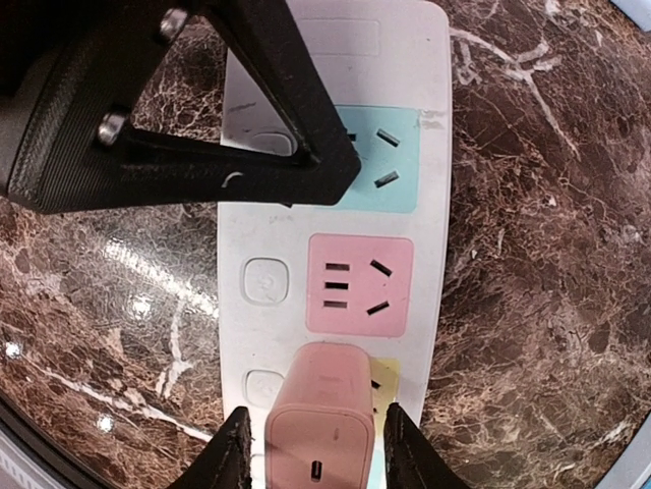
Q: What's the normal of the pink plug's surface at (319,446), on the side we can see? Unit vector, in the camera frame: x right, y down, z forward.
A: [-0.09, 0.07, -0.99]
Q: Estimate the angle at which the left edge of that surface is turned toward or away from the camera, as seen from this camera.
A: away by 8 deg
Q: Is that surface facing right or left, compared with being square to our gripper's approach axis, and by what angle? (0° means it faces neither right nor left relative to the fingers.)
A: left by 7 deg
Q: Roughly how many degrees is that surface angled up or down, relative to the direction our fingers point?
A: up by 21 deg
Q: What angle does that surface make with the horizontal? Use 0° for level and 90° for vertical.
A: 3 deg
